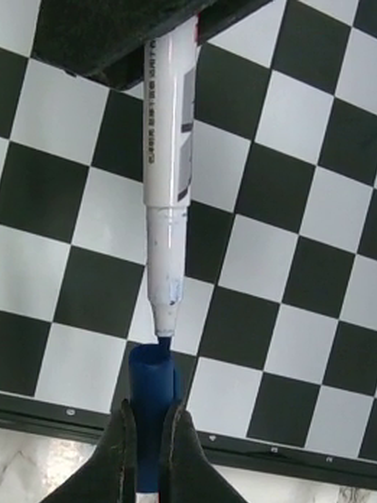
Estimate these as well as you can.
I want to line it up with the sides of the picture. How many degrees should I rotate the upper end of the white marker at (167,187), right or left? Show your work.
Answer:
Ends: upper (172,17); lower (163,337)
Result: turn it 2° left
